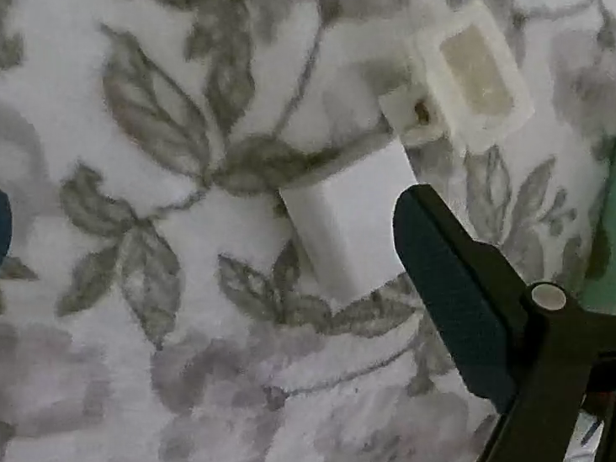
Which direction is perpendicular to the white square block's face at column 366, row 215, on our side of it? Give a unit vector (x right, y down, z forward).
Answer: (0.37, 0.13, -0.92)
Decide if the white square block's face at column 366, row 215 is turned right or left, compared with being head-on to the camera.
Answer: Right
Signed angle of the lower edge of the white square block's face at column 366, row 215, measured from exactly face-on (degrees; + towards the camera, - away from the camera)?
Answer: -6
